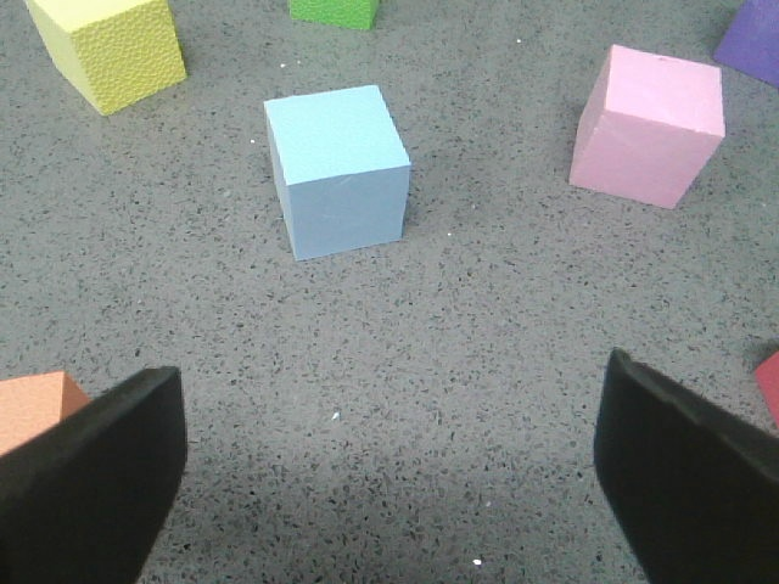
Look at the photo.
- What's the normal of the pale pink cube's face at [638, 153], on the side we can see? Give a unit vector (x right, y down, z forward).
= [-0.30, 0.80, -0.52]
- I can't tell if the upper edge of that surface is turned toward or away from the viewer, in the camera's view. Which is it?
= Toward the viewer.
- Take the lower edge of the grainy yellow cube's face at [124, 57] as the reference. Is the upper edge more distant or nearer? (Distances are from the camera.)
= Nearer.
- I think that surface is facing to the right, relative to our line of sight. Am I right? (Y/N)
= Y
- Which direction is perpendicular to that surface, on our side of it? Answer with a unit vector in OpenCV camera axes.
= [0.67, 0.65, -0.35]
